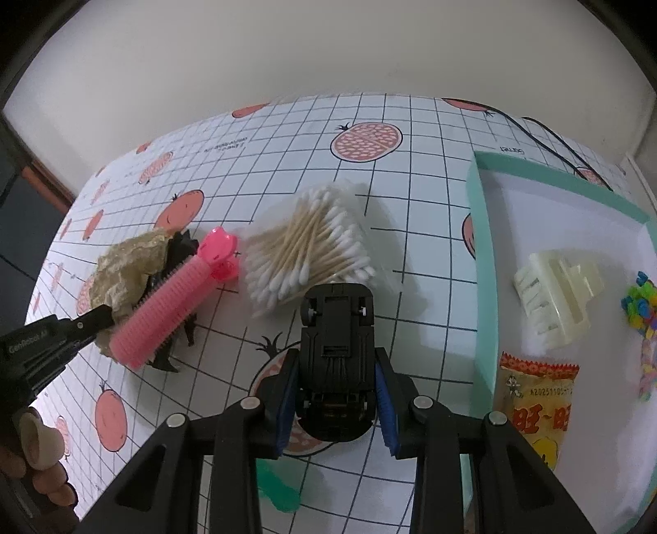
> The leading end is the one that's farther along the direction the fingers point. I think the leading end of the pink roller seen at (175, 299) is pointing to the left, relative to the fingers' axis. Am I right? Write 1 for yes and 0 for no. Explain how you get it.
Ends: upper (239, 241); lower (118, 363)
Axis, lower to upper (right, down, forward): [0.62, -0.63, 0.46]
Fingers: [0.02, -0.17, 0.99]
Result: 0
